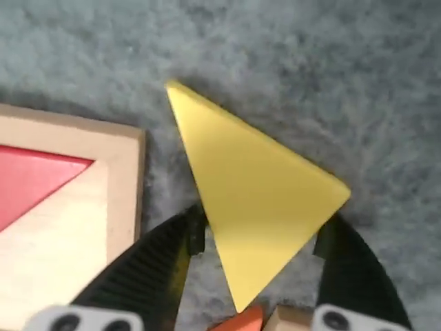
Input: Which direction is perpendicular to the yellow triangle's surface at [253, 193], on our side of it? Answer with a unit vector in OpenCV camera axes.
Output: (-0.05, 0.40, -0.91)
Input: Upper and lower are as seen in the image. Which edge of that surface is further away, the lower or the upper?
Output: Lower.
